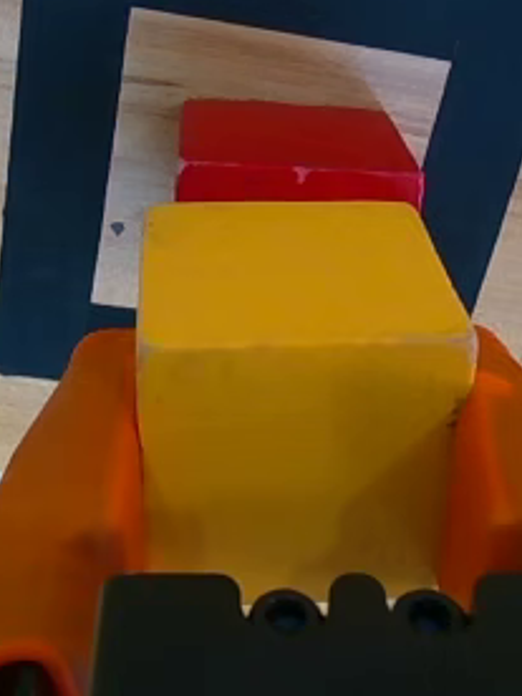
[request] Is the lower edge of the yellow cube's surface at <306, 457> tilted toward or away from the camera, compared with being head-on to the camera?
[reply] away from the camera
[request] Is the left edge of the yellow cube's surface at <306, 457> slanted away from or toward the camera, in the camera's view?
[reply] toward the camera
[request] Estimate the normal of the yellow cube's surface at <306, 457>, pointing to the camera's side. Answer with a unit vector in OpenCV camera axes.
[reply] (0.08, 0.49, -0.87)
